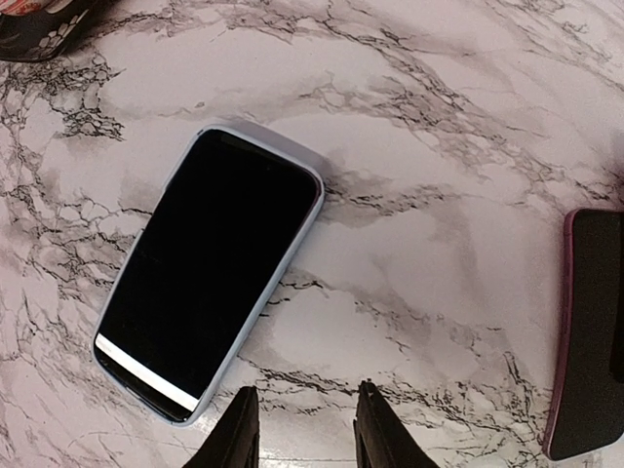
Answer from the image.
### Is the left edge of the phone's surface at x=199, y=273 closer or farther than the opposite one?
farther

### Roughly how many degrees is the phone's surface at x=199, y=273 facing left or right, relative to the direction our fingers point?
left by 7°

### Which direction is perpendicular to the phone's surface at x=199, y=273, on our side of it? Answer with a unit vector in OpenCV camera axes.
(-0.08, -0.13, -0.99)

